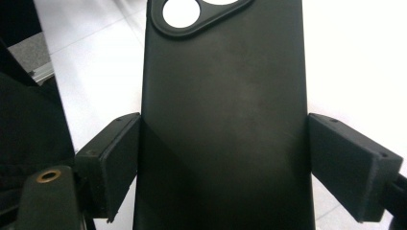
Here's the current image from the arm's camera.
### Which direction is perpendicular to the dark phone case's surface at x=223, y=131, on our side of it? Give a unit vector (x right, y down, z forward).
(-0.01, -0.10, -1.00)

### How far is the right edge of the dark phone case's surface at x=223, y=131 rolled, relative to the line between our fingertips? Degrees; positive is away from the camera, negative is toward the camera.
-1

